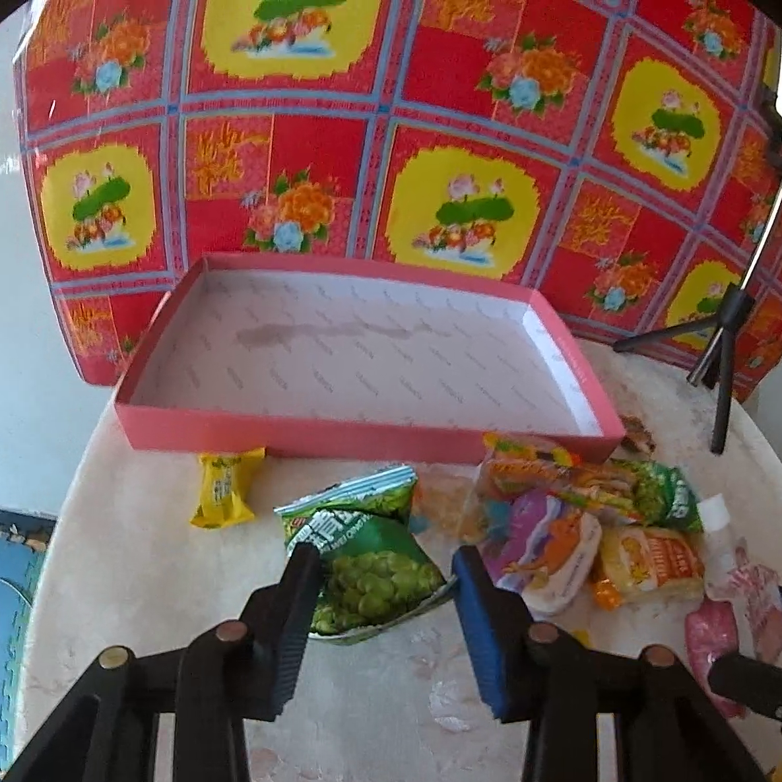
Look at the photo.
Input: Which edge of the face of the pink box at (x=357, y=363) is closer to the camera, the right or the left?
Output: left
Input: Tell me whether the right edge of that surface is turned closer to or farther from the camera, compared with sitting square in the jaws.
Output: farther
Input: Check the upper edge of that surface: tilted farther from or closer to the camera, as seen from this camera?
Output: farther
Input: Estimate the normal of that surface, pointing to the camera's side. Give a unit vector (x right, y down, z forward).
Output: [0.18, -0.73, -0.66]
